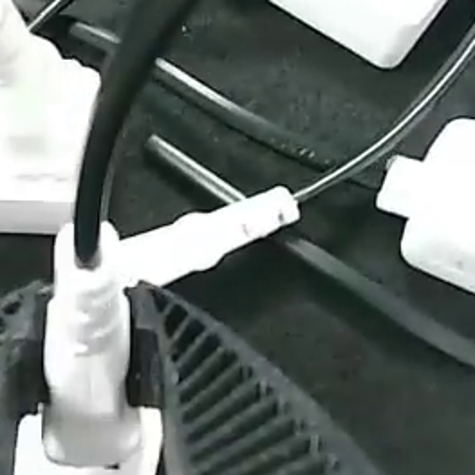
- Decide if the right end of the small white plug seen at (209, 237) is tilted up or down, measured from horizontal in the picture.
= up
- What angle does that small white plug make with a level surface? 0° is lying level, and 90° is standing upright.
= 6°
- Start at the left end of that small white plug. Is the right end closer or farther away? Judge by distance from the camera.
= farther away
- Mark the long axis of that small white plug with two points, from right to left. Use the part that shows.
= (296, 201) and (123, 272)
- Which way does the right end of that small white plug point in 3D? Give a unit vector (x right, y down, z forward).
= [0.88, -0.37, 0.31]
